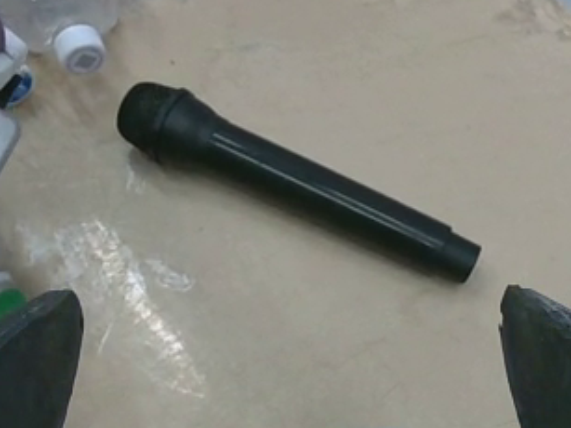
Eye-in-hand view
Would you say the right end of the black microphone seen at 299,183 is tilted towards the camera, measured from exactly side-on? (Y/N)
Y
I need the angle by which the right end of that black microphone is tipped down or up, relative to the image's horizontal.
25 degrees down
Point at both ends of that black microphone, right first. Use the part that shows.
474,264 and 123,101
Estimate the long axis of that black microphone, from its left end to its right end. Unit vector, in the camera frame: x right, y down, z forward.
[0.90, 0.42, -0.13]
